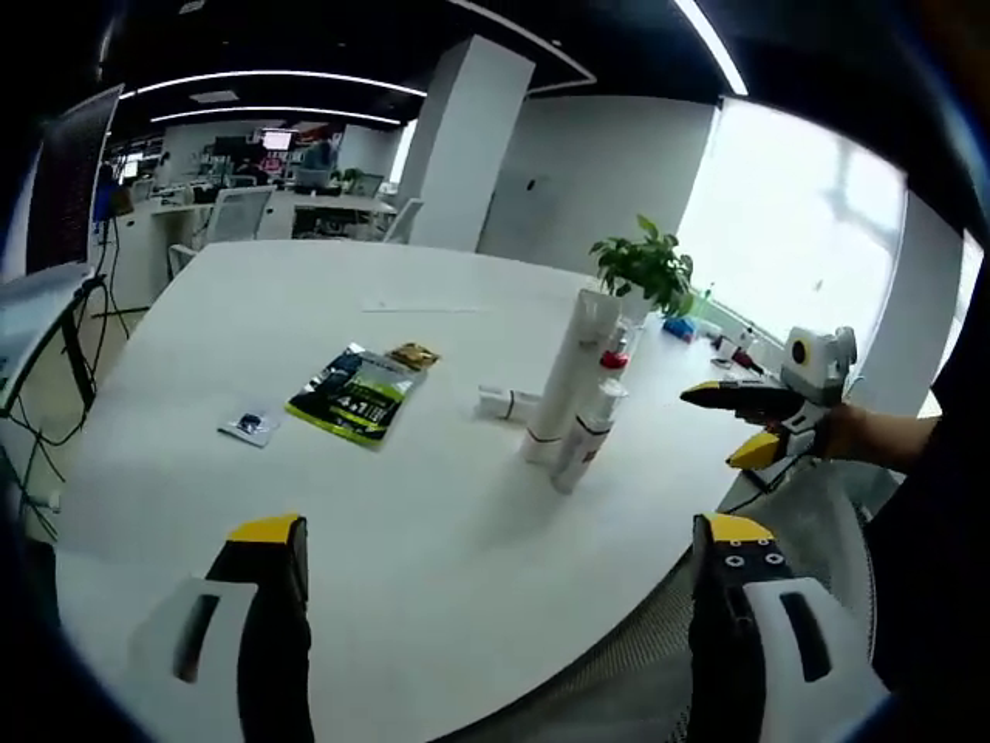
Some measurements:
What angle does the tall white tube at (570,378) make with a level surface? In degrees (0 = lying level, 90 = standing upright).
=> 88°
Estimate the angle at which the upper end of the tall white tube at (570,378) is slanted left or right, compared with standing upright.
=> 0°
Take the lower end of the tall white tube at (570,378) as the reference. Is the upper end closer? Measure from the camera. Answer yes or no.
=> Yes
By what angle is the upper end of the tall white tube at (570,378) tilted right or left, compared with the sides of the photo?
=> 24° right
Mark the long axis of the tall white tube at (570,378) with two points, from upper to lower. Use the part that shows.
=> (606,293) and (531,461)
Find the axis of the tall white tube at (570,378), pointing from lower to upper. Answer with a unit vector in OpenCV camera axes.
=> (0.28, -0.85, -0.45)
